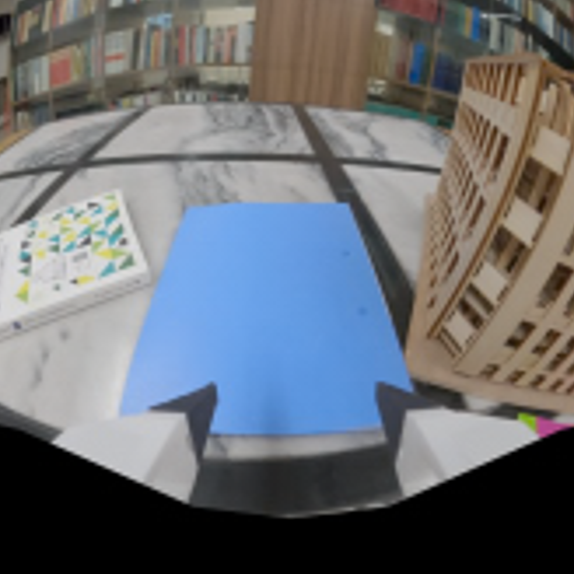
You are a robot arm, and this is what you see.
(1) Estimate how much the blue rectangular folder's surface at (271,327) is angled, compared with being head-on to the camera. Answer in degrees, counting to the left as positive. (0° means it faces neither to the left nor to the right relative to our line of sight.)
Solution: -2
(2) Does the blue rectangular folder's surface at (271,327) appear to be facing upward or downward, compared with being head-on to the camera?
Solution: Upward.
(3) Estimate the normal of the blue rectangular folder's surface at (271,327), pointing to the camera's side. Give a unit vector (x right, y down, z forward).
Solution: [0.06, -0.70, -0.71]
